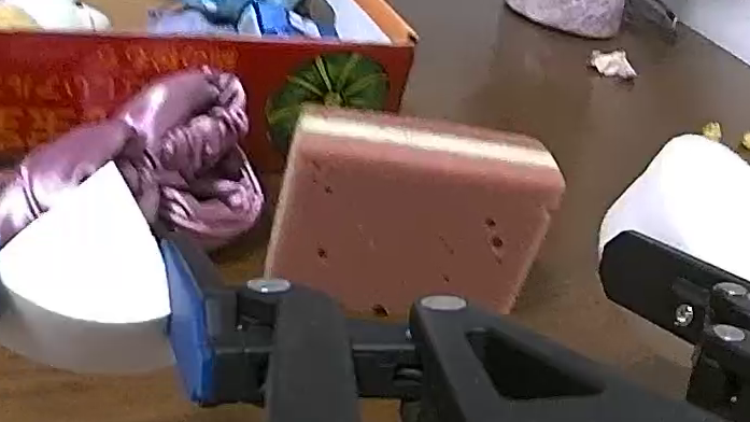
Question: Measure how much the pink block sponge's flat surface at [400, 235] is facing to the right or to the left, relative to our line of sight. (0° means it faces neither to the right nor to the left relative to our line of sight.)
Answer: right by 11°

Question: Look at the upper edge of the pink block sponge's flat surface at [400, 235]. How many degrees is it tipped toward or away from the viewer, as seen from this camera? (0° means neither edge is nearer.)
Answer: toward by 36°

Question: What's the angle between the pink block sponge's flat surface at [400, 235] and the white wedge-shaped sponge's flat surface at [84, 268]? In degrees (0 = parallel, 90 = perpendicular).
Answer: 90°

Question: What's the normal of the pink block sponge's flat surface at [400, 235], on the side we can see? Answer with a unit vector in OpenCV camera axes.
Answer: (0.12, 0.55, -0.83)

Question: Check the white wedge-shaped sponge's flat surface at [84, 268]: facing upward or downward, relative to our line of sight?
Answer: up

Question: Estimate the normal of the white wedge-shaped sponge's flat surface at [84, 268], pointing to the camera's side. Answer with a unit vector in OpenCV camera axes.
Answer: (0.21, -0.83, -0.51)

